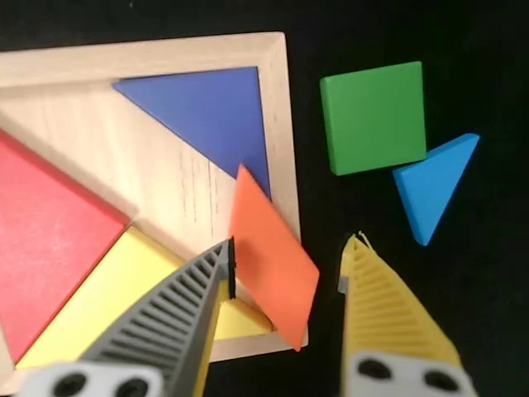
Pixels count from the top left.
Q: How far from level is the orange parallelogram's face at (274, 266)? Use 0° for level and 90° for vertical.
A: 2 degrees
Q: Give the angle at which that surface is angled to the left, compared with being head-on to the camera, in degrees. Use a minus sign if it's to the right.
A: -11
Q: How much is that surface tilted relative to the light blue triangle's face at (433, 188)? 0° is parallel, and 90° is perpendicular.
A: 3 degrees
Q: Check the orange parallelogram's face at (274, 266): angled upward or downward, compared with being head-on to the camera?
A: down
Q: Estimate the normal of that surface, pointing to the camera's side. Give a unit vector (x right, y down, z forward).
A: (0.15, 0.21, -0.97)
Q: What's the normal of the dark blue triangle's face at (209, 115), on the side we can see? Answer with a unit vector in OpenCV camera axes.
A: (0.08, 0.30, -0.95)
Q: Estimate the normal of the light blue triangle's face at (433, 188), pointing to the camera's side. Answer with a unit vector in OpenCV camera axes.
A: (0.14, 0.26, -0.96)
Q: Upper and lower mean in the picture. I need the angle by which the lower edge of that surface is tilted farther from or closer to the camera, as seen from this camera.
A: farther by 16 degrees
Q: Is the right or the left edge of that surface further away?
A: right
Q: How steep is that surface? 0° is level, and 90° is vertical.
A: 2 degrees
